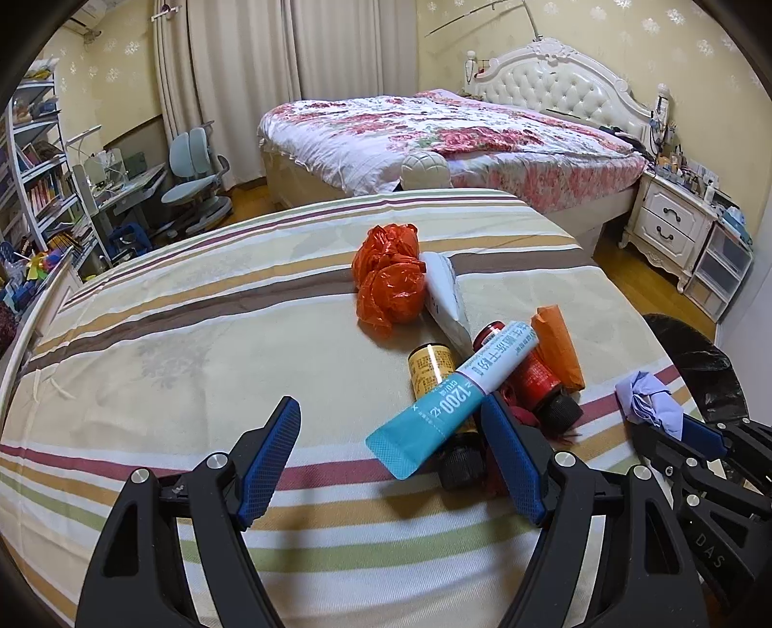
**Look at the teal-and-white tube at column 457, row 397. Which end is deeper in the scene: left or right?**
right

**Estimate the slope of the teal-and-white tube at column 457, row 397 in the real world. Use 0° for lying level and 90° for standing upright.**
5 degrees

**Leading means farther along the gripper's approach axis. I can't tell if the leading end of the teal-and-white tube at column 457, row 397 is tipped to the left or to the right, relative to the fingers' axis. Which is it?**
right

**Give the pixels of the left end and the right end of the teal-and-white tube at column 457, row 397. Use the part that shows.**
column 381, row 464 and column 529, row 324

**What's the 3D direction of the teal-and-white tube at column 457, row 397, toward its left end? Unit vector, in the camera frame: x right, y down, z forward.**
(-0.76, 0.54, -0.36)

